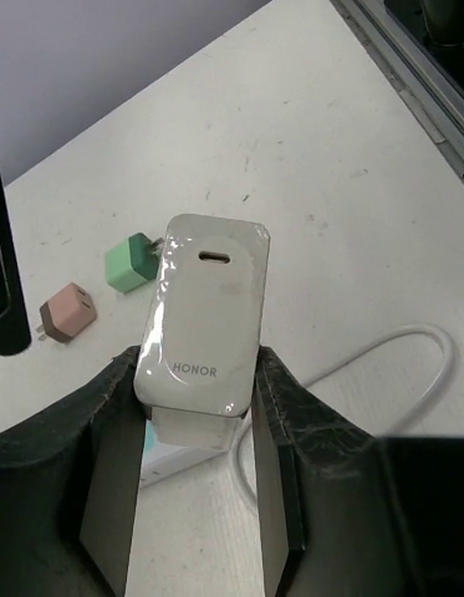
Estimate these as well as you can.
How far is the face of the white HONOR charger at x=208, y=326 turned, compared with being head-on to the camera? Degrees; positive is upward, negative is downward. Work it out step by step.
Normal (right, down, forward): [0.03, -0.41, -0.91]
Result: 21
